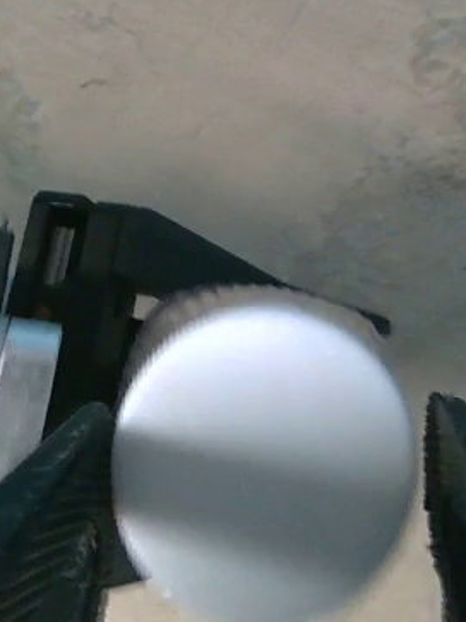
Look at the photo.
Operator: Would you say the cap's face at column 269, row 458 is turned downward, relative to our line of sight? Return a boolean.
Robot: true
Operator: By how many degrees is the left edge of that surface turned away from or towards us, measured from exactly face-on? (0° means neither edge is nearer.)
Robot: towards by 4°
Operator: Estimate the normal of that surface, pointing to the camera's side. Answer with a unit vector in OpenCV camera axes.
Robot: x=0.01, y=0.08, z=-1.00
